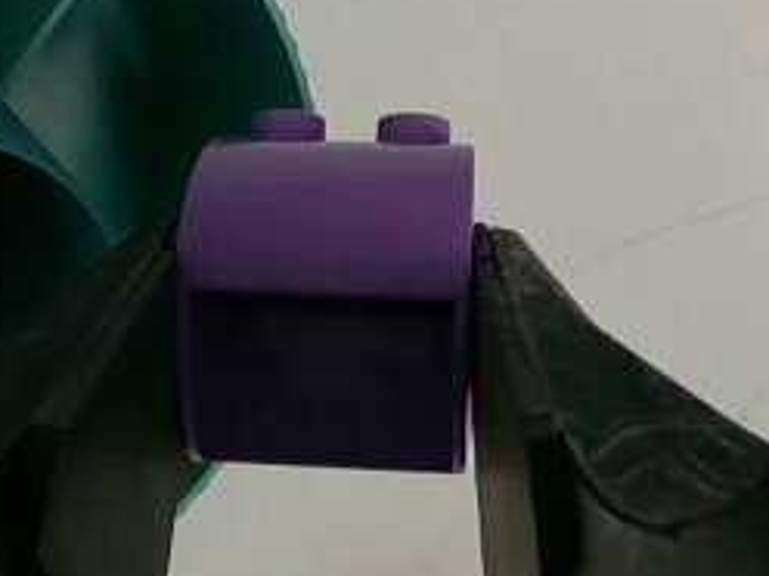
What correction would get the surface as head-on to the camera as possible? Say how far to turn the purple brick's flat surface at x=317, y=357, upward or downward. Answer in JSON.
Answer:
{"turn": "up", "degrees": 27}
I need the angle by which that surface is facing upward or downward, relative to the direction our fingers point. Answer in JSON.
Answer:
{"direction": "up", "degrees": 35}
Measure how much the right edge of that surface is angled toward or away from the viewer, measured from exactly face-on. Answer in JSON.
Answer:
{"direction": "toward", "degrees": 5}
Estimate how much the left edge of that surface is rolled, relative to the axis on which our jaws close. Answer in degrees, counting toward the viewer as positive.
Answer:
-2
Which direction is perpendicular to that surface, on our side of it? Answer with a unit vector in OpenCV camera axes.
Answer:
x=-0.03, y=0.40, z=-0.91
